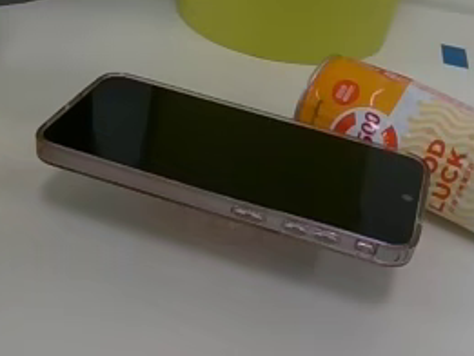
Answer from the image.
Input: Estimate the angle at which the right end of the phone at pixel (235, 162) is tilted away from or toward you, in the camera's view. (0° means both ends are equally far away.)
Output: 14° toward.
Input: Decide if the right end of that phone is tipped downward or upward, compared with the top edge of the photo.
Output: Down.
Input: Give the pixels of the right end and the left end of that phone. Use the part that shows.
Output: (423, 223) and (45, 102)
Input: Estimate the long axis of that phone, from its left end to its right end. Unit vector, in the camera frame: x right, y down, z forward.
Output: x=0.93, y=0.30, z=-0.21
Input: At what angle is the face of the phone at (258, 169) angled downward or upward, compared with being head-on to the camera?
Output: 58° up.
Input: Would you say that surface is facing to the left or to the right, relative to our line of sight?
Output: Right.
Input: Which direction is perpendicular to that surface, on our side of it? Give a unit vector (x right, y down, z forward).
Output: x=0.15, y=-0.83, z=-0.54
